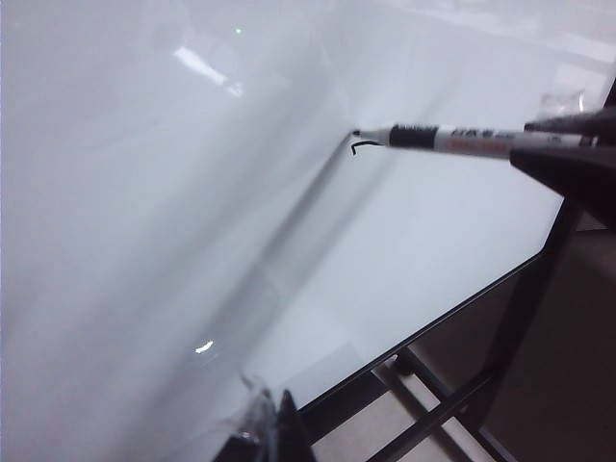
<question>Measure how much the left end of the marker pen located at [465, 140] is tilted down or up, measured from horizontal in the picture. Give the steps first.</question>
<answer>Ends: left [353, 136]; right [597, 144]
Result: Up by 2 degrees</answer>
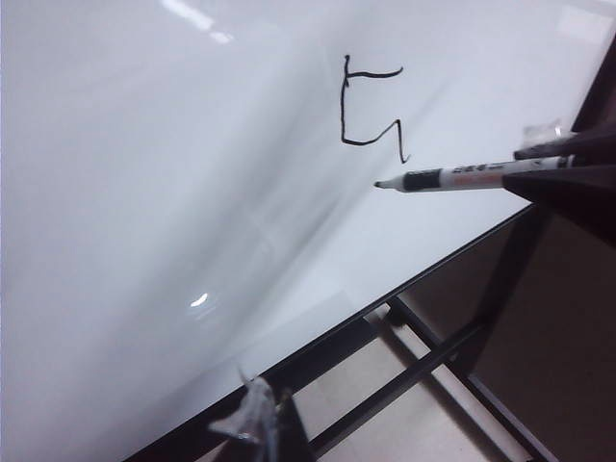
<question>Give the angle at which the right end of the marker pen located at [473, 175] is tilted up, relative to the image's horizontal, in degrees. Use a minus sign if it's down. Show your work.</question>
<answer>Ends: right [588, 159]; left [375, 188]
Result: 8</answer>
